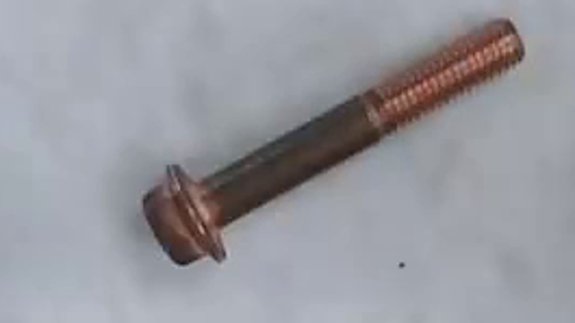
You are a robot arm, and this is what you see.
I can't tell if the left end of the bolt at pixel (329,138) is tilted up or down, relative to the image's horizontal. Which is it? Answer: Down
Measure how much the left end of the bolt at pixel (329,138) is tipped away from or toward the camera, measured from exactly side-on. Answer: Away by 2 deg
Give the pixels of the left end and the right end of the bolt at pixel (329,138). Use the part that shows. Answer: (153,237) and (518,32)
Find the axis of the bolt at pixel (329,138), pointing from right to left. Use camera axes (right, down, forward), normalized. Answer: (-0.87, 0.48, 0.08)
